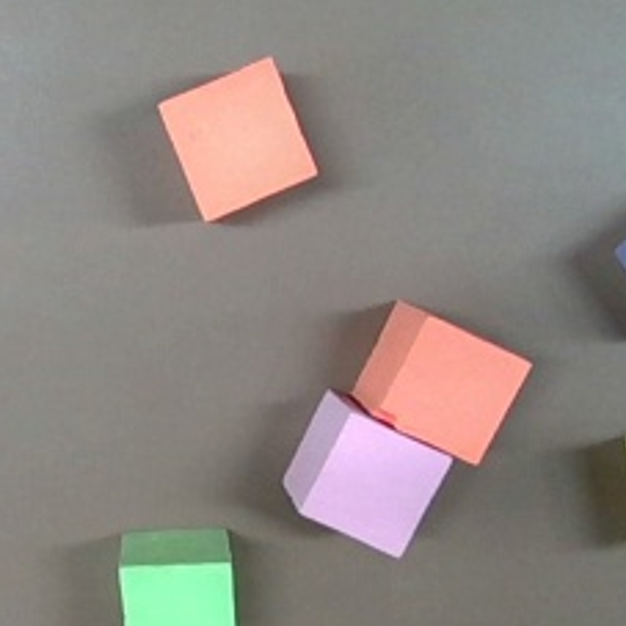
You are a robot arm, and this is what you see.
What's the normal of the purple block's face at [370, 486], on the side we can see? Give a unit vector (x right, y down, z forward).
x=0.15, y=0.10, z=-0.98
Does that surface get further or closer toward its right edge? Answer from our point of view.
further
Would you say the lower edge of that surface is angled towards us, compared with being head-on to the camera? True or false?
false
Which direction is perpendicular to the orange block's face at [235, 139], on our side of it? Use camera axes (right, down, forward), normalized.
x=0.14, y=0.11, z=-0.98
